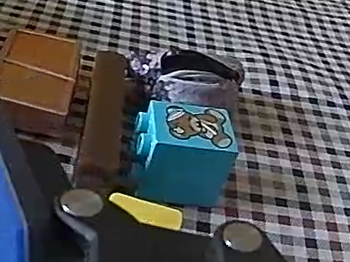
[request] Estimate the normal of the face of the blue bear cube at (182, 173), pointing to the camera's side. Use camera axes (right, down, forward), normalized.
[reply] x=0.13, y=0.55, z=-0.83
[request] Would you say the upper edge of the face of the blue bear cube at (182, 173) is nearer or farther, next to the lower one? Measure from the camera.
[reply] nearer
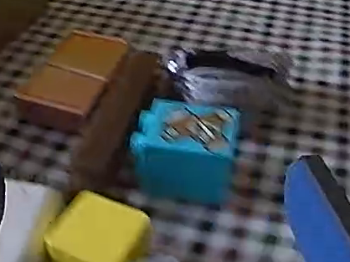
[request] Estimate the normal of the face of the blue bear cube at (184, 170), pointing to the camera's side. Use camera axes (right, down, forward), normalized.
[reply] x=-0.18, y=0.60, z=-0.78
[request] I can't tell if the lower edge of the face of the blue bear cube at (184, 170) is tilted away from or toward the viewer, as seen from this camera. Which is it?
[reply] away
